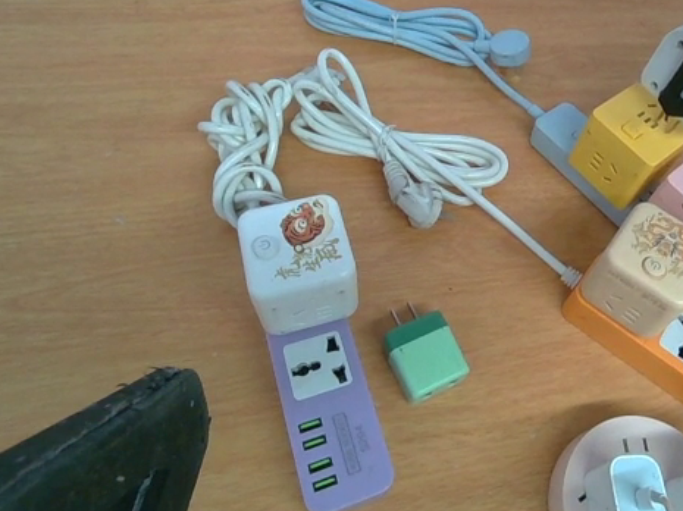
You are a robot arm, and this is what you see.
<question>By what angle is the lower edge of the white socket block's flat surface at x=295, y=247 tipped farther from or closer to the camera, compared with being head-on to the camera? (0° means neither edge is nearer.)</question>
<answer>closer by 28 deg</answer>
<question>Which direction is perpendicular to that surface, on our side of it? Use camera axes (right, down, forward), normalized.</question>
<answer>x=-0.04, y=-0.46, z=-0.89</answer>
